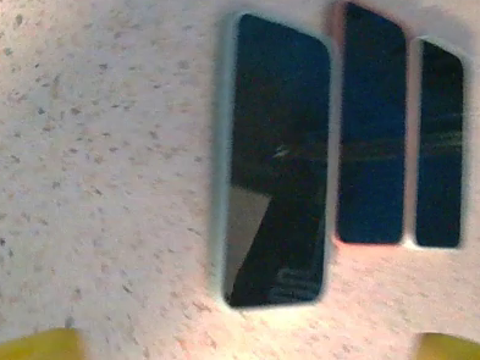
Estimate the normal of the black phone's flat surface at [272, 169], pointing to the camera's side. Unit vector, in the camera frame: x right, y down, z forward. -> [0.59, -0.04, -0.81]
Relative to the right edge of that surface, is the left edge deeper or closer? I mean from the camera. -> closer
